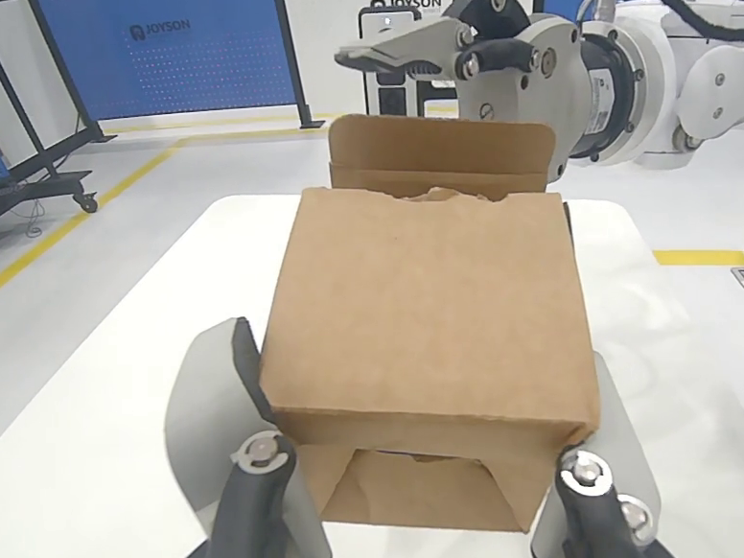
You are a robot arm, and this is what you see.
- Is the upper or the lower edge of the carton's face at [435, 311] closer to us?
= The lower edge.
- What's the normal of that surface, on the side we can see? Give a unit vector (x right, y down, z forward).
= x=-0.10, y=-0.65, z=-0.75
